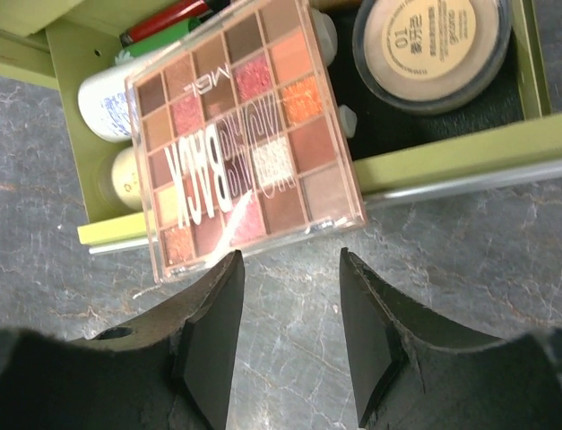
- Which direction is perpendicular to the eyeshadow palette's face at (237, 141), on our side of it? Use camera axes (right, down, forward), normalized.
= [-0.49, -0.07, -0.87]
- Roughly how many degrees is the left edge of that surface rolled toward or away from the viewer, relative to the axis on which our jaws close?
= Away by 27°.
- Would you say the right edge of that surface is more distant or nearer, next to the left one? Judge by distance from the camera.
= Nearer.
